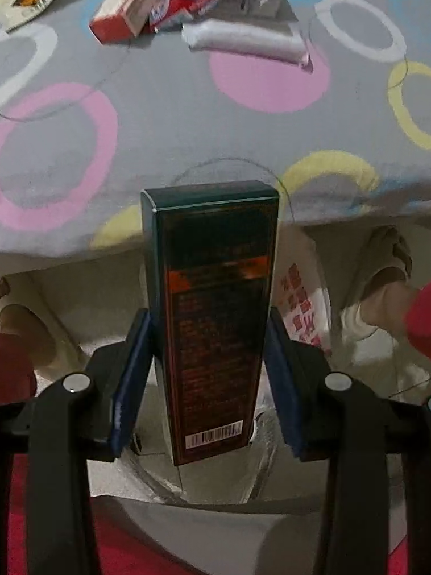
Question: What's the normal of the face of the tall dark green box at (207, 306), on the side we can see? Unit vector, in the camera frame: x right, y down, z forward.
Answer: (0.32, 0.48, -0.82)

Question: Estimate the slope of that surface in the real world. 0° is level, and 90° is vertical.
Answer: 38°.

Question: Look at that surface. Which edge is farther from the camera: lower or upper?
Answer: Lower.

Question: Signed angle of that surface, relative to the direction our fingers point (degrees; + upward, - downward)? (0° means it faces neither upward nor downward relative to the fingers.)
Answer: -5

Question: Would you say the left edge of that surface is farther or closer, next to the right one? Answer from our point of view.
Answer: Closer.

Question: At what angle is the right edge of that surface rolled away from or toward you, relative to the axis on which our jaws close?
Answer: Away by 17°.

